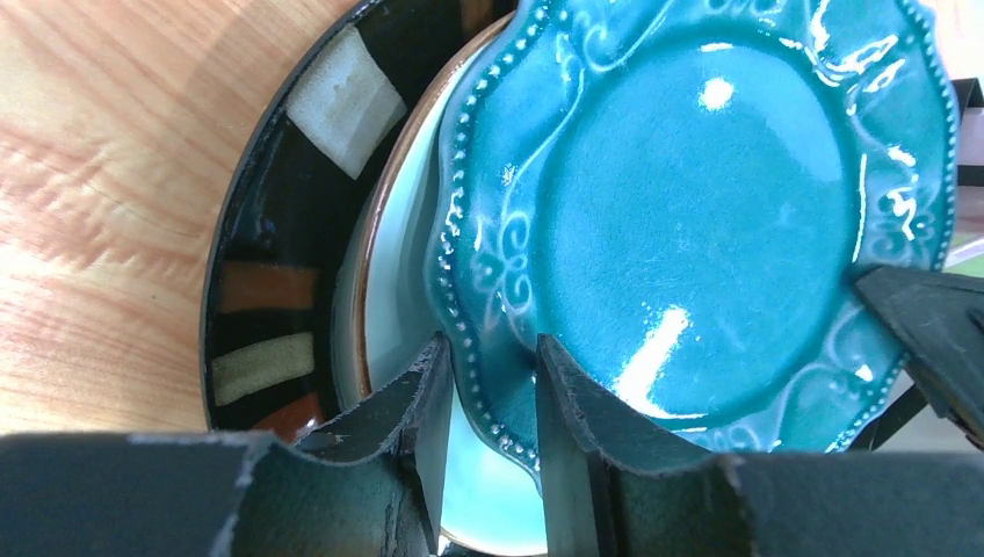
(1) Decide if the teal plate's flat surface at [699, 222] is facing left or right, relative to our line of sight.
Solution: right
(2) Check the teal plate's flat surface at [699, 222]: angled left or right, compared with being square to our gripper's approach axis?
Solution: right
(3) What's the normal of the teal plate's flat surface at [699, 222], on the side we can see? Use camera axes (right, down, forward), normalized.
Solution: [0.35, 0.17, -0.92]
